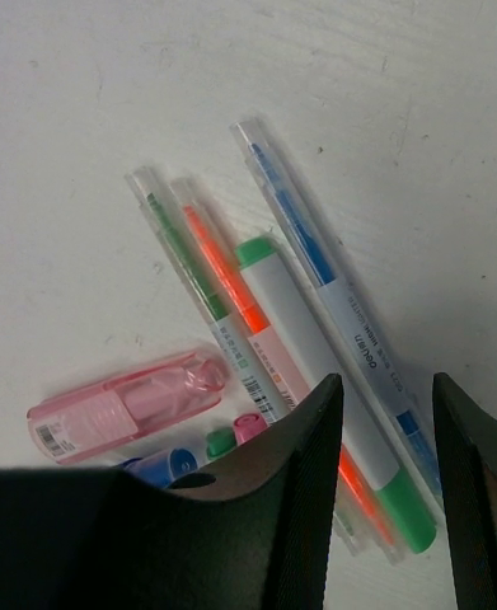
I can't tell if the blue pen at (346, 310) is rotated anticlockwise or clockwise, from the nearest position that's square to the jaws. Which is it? Anticlockwise
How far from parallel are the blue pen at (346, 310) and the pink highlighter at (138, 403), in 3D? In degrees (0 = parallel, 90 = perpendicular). 85°
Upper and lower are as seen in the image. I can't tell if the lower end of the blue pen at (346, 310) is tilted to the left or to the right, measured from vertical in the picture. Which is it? Right
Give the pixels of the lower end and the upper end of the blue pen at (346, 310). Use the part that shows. (447, 493) and (241, 121)
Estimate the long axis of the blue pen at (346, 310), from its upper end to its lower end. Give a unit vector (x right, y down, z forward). (0.50, 0.87, 0.05)
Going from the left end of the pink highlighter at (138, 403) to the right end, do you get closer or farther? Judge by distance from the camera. Closer
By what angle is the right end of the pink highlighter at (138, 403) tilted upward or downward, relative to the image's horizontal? 21° up
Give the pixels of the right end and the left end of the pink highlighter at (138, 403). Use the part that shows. (227, 369) and (34, 444)
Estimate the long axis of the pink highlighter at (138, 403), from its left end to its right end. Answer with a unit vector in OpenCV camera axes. (0.84, -0.36, -0.41)
